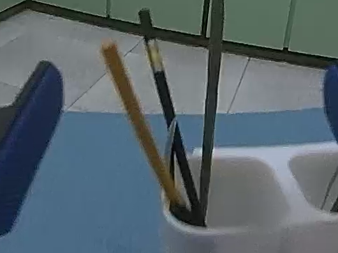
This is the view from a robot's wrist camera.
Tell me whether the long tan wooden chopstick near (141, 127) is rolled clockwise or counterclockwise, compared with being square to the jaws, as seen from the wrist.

CCW

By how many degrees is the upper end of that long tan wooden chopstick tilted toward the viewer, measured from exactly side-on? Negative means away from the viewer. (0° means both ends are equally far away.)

41

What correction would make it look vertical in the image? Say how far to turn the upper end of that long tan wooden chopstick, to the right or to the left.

turn it right by 24 degrees

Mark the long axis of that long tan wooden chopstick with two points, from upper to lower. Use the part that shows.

(105, 41) and (179, 211)

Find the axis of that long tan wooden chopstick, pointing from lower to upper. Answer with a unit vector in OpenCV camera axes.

x=-0.27, y=-0.72, z=-0.64

